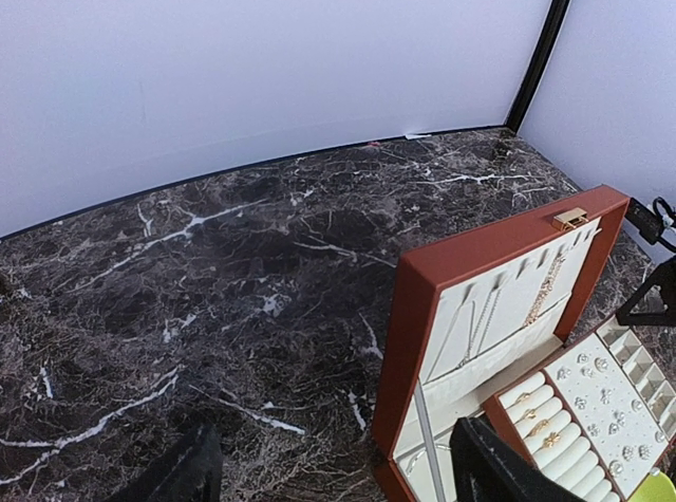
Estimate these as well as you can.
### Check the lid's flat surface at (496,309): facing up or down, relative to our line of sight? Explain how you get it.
Normal (right, down, forward): [0.46, 0.49, -0.74]
Result: Down.

